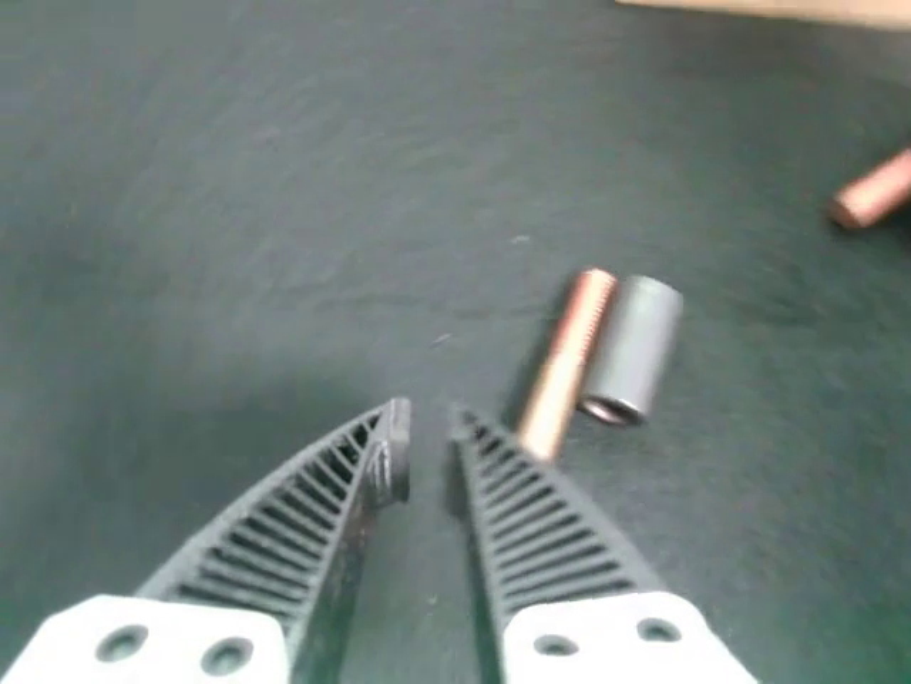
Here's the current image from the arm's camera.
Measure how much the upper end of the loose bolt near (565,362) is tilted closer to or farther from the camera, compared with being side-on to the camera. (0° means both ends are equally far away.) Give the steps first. Ends: upper (597,268); lower (533,455)
Axis, lower to upper (right, down, forward): x=0.36, y=-0.83, z=0.42
Result: 27° farther from the camera
